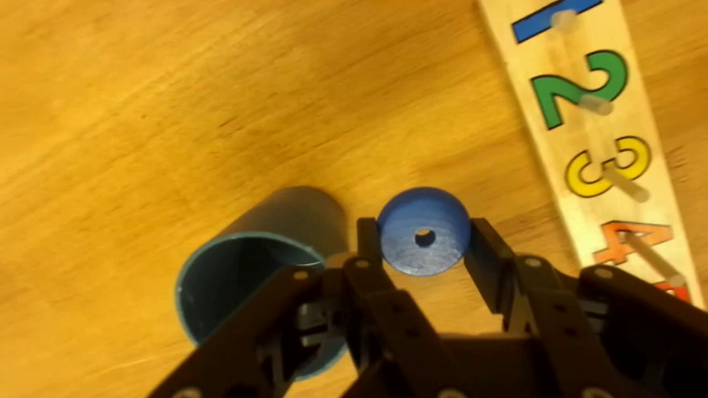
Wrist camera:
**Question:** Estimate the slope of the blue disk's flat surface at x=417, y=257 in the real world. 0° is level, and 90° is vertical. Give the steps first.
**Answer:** Normal (right, down, forward): (-0.05, 0.23, -0.97)
Up: (-0.09, 0.34, -0.93)
Result: 7 deg.

